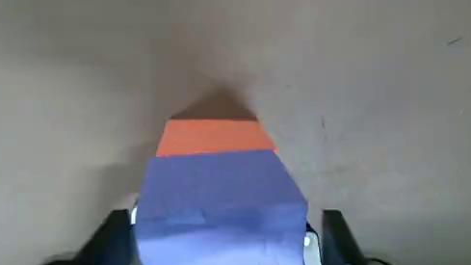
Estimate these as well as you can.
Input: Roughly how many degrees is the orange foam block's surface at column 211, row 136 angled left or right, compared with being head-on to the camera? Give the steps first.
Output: Normal (right, down, forward): [0.01, -0.97, -0.25]
Result: 0 degrees.
